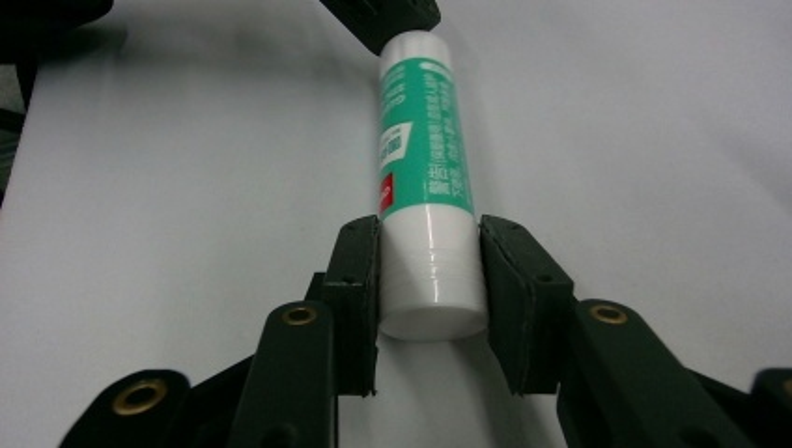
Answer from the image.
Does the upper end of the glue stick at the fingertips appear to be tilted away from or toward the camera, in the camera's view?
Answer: away
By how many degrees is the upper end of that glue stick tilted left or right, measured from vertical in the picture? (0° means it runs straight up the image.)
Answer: 5 degrees left
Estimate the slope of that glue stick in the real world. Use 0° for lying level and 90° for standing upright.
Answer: 3 degrees
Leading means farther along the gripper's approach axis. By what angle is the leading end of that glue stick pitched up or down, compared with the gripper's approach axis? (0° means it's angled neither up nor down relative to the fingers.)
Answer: 43 degrees up
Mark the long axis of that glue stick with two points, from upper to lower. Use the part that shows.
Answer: (411,32) and (436,339)
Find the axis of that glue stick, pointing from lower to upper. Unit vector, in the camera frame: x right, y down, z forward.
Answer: (-0.03, -0.87, 0.49)
